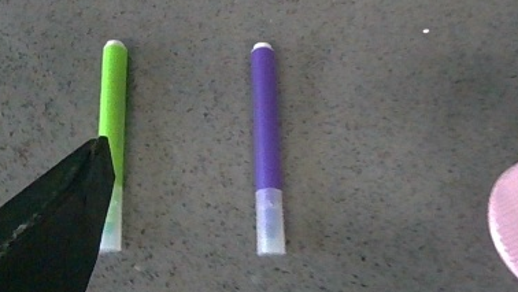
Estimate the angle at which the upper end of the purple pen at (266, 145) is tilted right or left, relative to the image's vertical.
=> left by 2 deg
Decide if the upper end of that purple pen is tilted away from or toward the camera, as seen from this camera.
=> away
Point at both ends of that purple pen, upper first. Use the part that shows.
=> (262, 43) and (270, 254)
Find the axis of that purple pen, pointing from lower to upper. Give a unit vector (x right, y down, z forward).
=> (-0.03, -0.94, 0.35)
